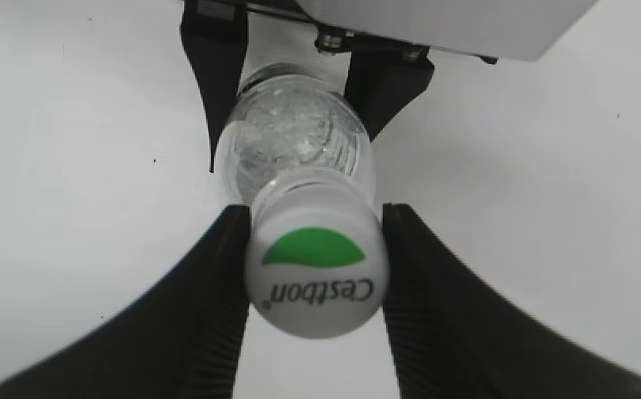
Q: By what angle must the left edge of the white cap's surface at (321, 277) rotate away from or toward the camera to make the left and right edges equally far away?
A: 0 degrees
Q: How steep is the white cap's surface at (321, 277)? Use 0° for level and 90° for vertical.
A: 10 degrees
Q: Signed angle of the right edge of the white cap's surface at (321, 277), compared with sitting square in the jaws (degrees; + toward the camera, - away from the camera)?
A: 1
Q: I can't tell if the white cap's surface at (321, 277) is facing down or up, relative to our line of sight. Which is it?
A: down
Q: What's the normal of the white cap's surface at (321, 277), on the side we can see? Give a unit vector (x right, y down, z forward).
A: [0.00, 0.35, -0.94]
